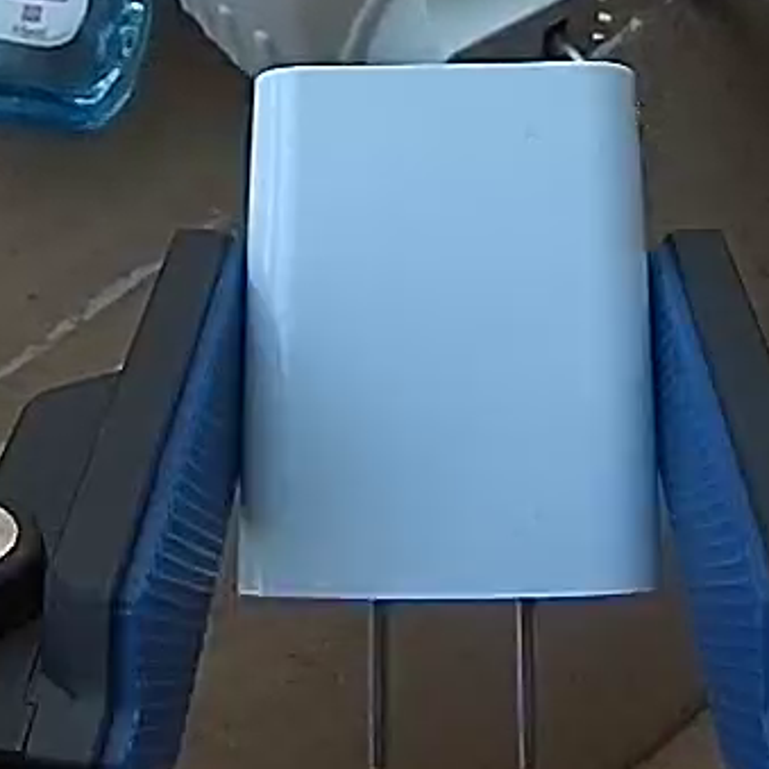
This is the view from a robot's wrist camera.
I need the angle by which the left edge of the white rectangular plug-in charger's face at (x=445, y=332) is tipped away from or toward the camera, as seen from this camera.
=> Away by 3 degrees
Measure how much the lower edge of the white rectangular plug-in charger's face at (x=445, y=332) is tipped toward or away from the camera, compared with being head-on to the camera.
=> Toward by 9 degrees
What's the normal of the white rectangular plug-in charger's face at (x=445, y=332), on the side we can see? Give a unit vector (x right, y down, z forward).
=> (-0.10, -0.12, -0.99)
